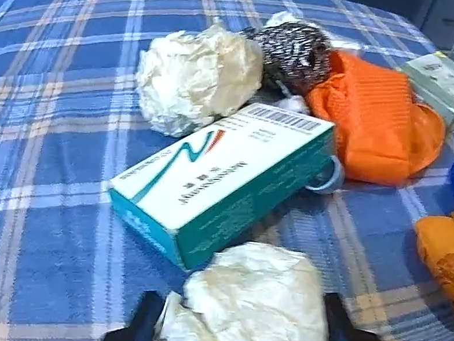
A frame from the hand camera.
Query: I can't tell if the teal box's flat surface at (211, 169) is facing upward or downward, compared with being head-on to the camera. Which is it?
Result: Upward.
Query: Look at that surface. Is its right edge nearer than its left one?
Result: Yes.
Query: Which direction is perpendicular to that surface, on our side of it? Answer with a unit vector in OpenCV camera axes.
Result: (-0.13, -0.83, -0.54)
